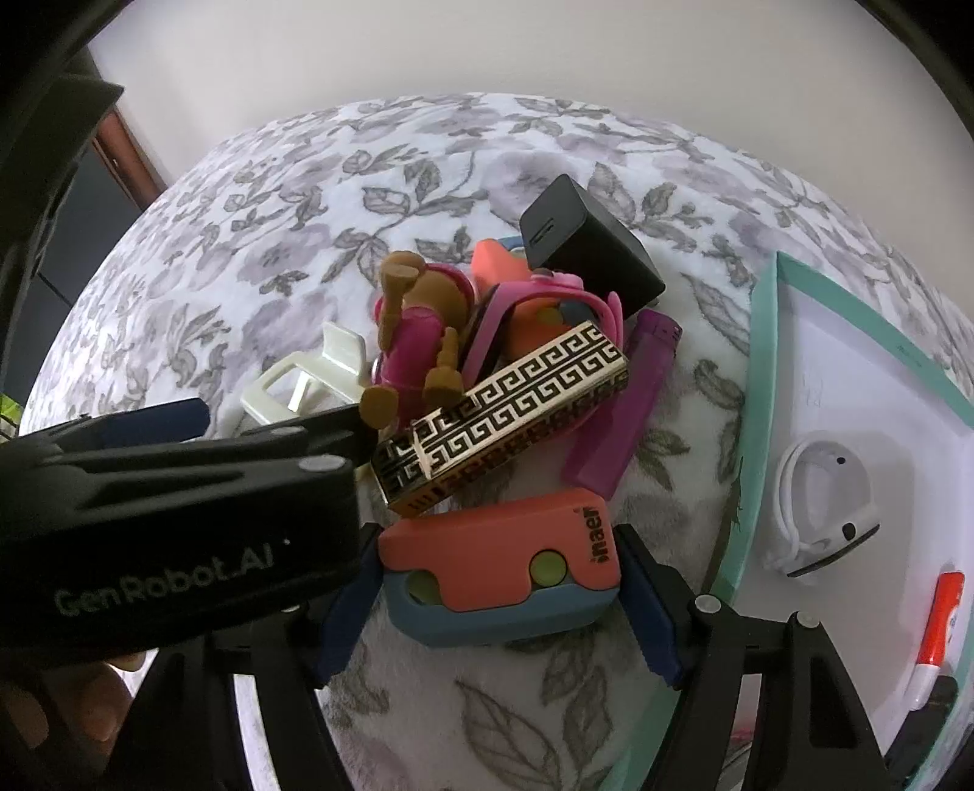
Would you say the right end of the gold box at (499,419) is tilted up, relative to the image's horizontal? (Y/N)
Y
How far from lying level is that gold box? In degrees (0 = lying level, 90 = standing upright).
5°
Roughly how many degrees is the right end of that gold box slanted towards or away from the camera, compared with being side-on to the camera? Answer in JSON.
{"direction": "away", "degrees": 3}
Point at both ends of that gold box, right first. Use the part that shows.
(617,345) and (381,495)
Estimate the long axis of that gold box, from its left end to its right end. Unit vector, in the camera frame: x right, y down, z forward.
(0.84, -0.53, 0.05)
